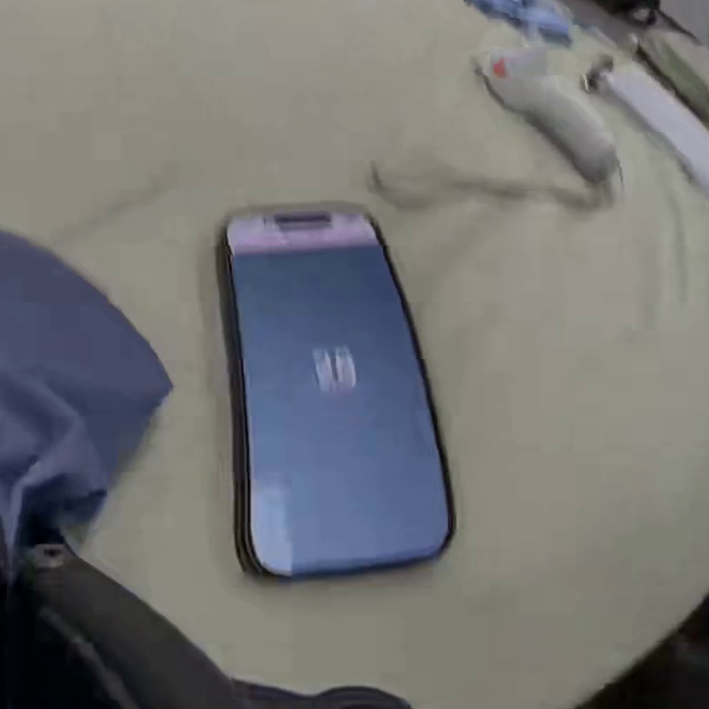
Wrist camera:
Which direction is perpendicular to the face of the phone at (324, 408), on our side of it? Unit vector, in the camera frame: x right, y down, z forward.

(0.28, -0.53, -0.80)

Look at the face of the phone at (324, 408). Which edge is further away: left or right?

the right edge

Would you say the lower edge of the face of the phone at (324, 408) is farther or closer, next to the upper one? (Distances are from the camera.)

closer

